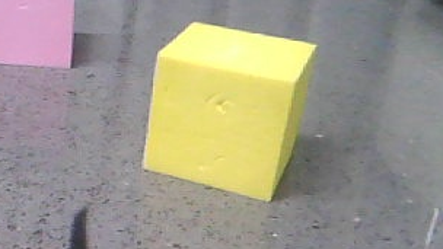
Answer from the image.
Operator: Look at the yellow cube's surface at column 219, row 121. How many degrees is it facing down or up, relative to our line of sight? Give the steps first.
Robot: Normal (right, down, forward): [-0.25, 0.35, -0.90]
Result: 21° down
